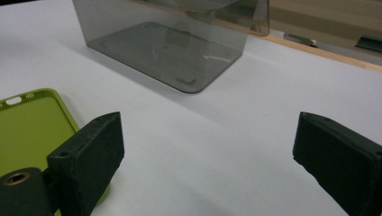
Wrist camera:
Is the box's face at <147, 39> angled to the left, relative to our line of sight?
Yep
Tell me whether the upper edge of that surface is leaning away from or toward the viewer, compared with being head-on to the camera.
Toward
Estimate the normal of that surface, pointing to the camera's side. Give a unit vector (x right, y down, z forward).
[-0.56, 0.52, -0.64]
